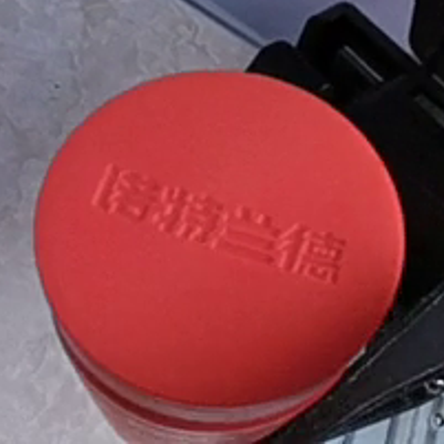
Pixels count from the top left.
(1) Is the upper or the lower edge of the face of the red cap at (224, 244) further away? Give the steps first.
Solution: Normal (right, down, forward): (0.08, -0.24, -0.97)
Result: Upper.
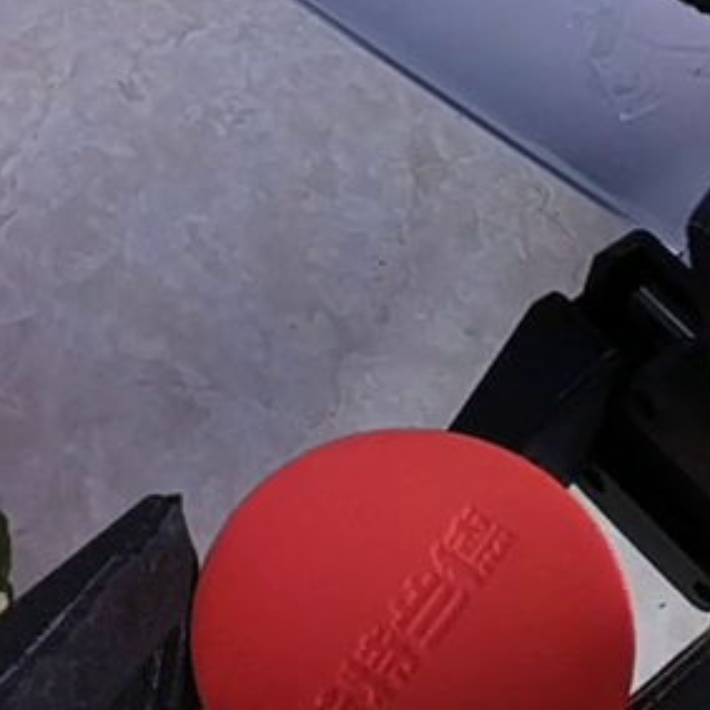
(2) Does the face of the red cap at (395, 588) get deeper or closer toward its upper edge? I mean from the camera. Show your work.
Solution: Normal (right, down, forward): (0.05, -0.45, -0.89)
Result: Deeper.
